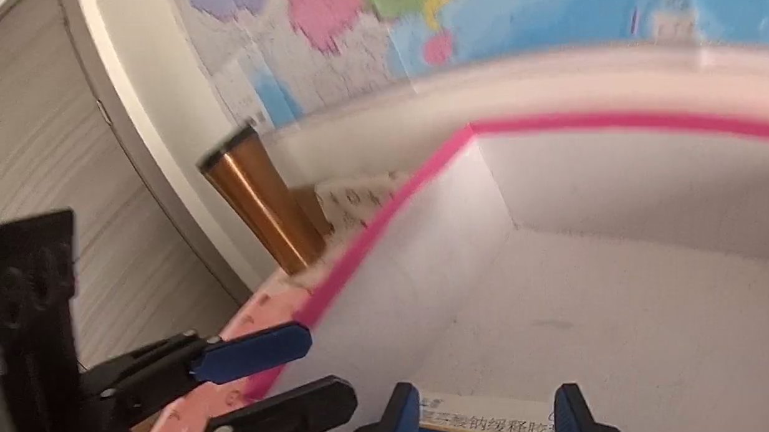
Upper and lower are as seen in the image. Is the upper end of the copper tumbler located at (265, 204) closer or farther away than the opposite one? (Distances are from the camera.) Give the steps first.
Ends: upper (222, 141); lower (310, 266)
Axis, lower to upper (right, down, forward): [-0.44, -0.76, -0.48]
Result: closer
